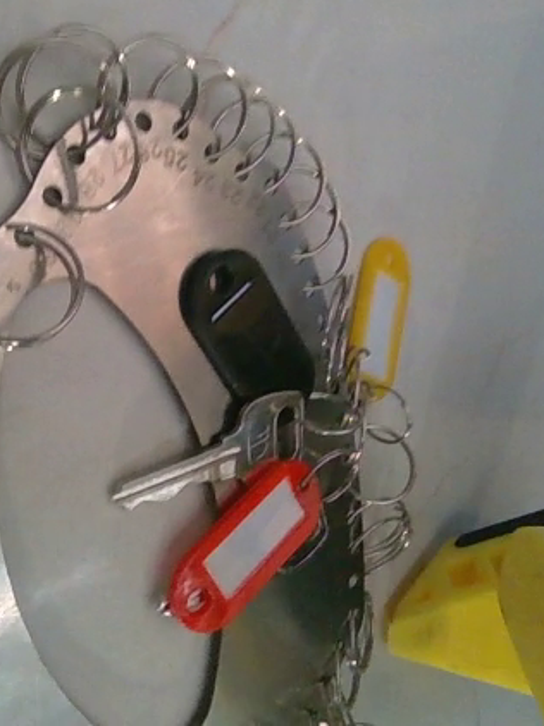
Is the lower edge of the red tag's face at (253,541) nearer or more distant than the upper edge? More distant
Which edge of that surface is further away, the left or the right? The right edge
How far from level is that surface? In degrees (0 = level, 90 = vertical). 4 degrees
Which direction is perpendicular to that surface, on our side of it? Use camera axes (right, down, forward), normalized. x=0.69, y=0.10, z=-0.71
